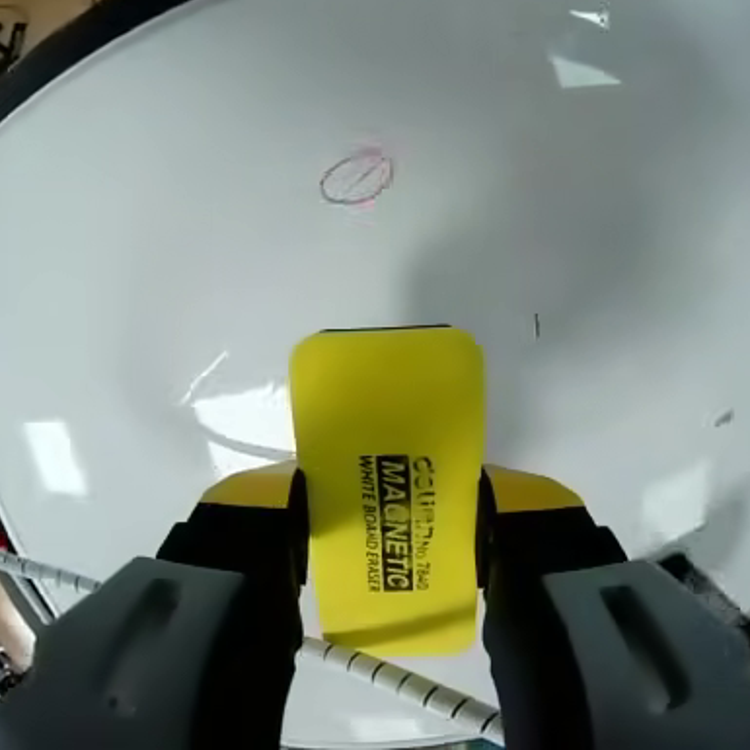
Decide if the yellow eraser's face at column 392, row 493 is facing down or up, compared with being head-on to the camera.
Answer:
down
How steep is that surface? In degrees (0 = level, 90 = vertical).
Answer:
5 degrees
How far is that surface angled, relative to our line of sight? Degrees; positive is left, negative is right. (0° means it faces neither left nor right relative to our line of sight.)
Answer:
2
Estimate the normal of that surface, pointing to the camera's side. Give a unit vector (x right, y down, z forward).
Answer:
[-0.07, 0.11, -0.99]
